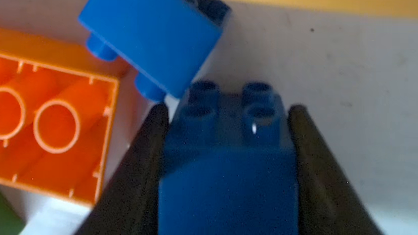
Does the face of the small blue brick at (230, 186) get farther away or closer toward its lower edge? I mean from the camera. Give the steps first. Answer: Normal (right, down, forward): [-0.07, 0.28, -0.96]
Result: farther away
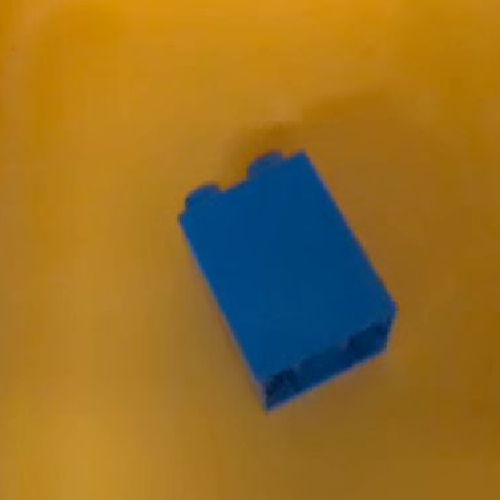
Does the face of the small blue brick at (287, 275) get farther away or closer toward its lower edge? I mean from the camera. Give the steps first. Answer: Normal (right, down, forward): [-0.05, -0.30, -0.95]
Result: closer
